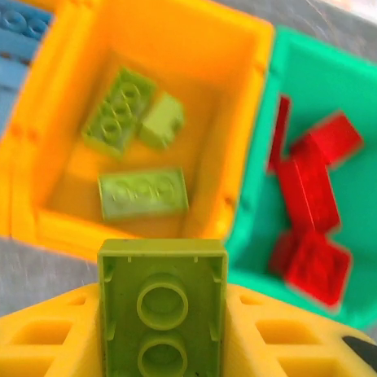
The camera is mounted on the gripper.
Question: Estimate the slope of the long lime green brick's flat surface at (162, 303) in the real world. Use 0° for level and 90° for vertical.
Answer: 18 deg

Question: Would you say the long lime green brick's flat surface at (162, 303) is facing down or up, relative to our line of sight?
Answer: down

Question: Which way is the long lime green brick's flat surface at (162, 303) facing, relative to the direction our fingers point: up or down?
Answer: up

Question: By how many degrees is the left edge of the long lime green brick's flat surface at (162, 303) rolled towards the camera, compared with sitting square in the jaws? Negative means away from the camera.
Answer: 1

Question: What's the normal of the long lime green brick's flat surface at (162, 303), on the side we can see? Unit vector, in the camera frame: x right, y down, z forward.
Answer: [0.08, 0.08, -0.99]

